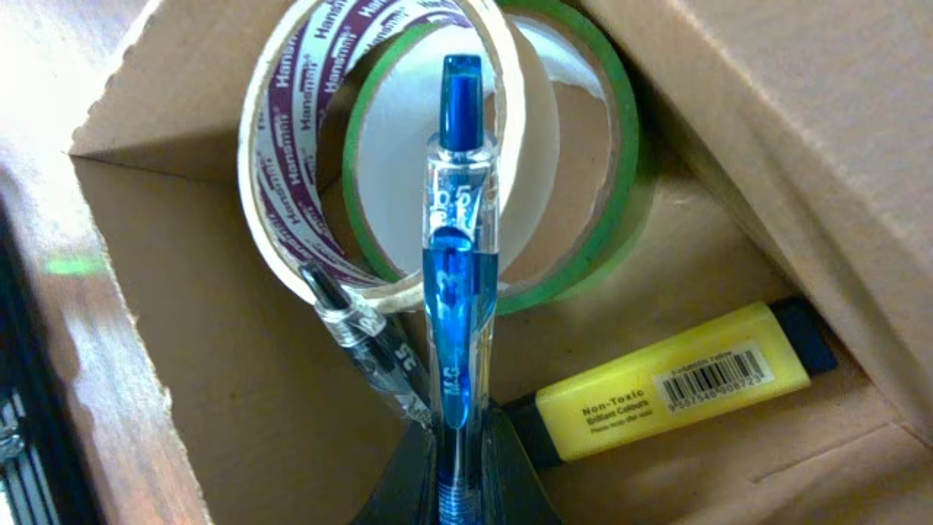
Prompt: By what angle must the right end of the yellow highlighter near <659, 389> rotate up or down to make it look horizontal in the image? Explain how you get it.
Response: Ends: right <827, 331>; left <515, 439>
Result: turn it 19° down

